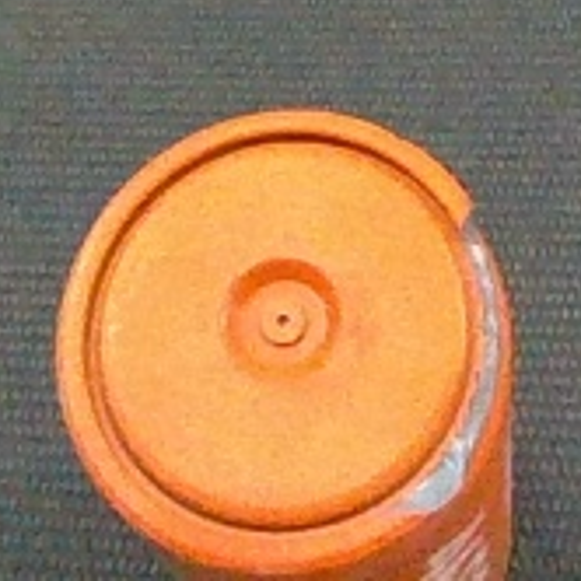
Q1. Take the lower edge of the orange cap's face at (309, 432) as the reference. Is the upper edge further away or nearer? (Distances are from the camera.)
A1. further away

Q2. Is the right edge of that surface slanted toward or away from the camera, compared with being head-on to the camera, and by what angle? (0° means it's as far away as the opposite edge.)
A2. toward the camera by 5°

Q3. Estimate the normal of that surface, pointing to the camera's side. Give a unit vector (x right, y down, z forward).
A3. x=-0.09, y=-0.38, z=-0.92

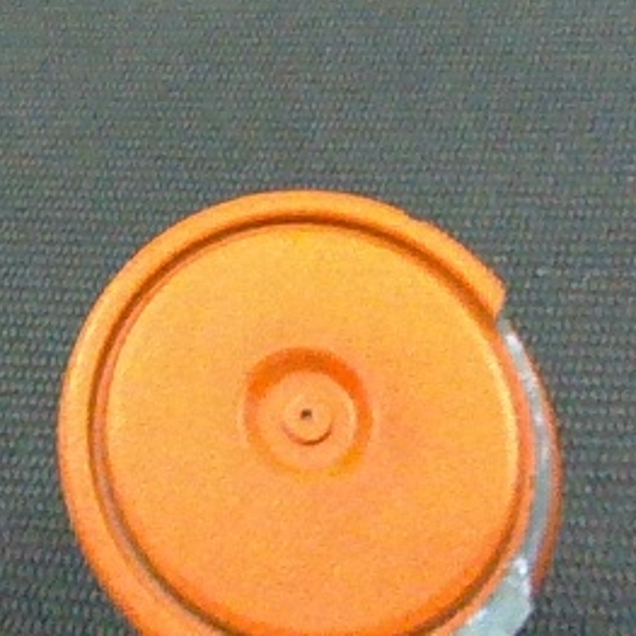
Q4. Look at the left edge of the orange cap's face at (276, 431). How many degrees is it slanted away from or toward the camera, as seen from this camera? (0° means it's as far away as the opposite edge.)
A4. toward the camera by 5°

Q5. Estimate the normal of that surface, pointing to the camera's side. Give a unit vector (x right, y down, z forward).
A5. x=0.12, y=-0.24, z=-0.96

